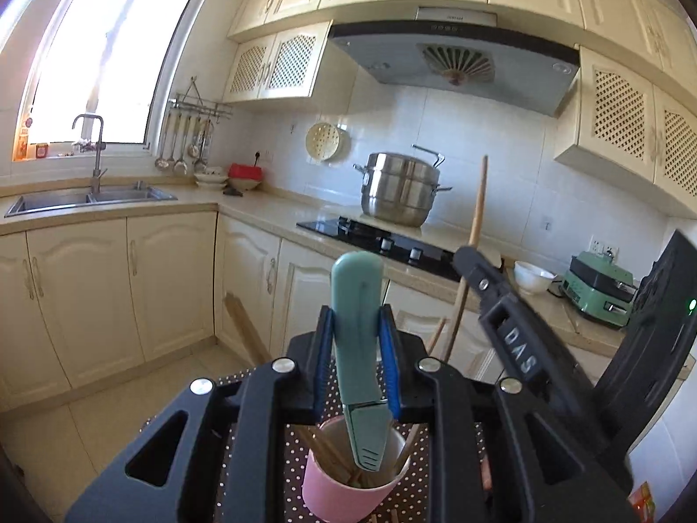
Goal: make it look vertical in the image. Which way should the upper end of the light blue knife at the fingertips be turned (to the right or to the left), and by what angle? turn it right by 5°
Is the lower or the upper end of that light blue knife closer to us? upper
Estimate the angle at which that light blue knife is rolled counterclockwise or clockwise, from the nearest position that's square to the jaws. CCW by 5°
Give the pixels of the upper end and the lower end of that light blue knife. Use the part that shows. (x=349, y=252) and (x=369, y=471)
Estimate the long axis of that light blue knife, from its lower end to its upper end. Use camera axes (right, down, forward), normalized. [-0.09, -0.97, -0.21]
